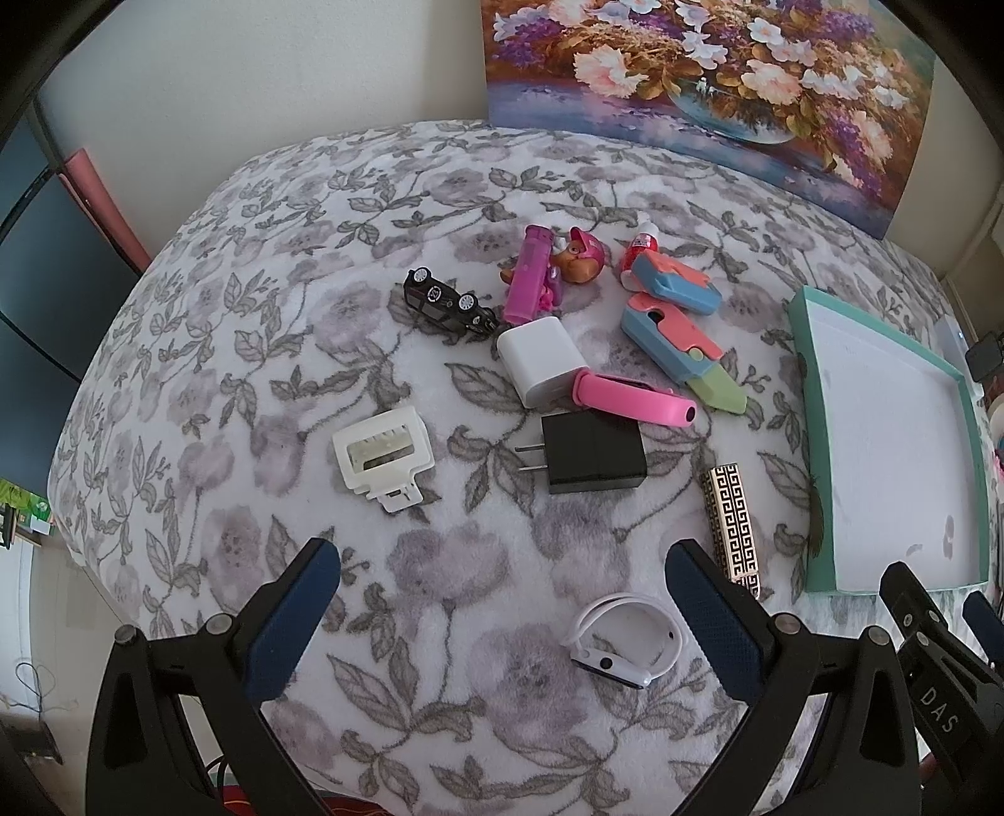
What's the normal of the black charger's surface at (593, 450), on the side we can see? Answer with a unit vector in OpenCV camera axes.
x=-0.18, y=-0.43, z=-0.88
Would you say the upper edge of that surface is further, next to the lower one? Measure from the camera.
Yes
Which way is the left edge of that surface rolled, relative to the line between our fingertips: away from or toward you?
Away from me
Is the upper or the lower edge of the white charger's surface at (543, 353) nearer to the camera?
The lower edge
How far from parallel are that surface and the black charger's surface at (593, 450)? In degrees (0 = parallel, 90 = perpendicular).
6°
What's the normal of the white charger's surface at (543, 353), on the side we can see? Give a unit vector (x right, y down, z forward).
x=-0.07, y=-0.45, z=-0.89
